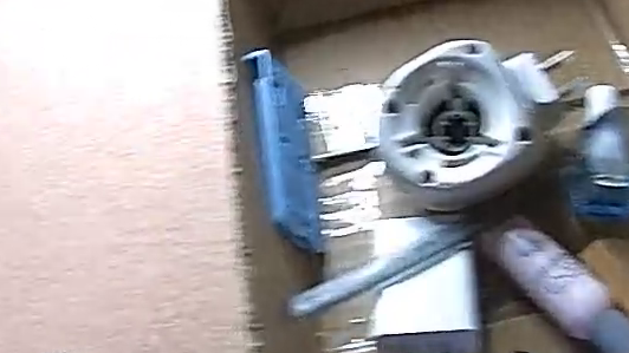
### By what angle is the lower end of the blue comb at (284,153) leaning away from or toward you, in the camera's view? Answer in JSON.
{"direction": "toward", "degrees": 23}

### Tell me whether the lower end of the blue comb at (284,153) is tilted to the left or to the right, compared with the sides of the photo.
Right

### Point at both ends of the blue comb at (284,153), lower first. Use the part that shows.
(301,257) and (265,49)

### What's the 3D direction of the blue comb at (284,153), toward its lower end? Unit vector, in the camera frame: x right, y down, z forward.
x=0.17, y=0.92, z=-0.35

